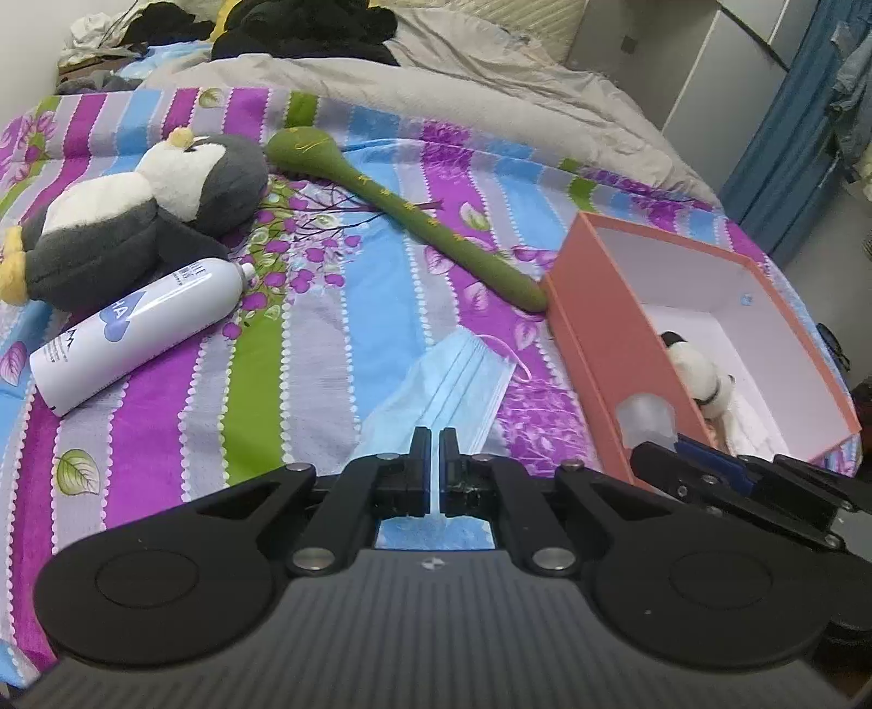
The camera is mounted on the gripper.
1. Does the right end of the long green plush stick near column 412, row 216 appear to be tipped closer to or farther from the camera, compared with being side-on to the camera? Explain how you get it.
Ends: right column 544, row 311; left column 275, row 131
Axis, left to right (right, down, forward): [0.77, 0.61, -0.19]
Result: Closer to the camera.
